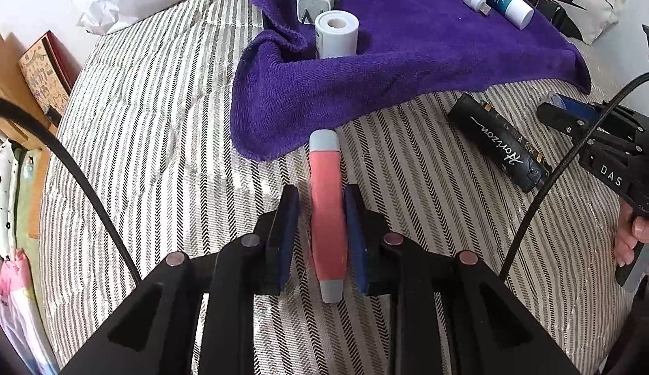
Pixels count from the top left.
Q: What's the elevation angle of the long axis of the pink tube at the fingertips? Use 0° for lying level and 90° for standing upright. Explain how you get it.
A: Ends: lower [331, 303]; upper [322, 129]
Axis, upper to lower (right, down, forward): [0.05, 0.97, -0.24]
Up: [0.02, -0.31, -0.95]
Result: 5°
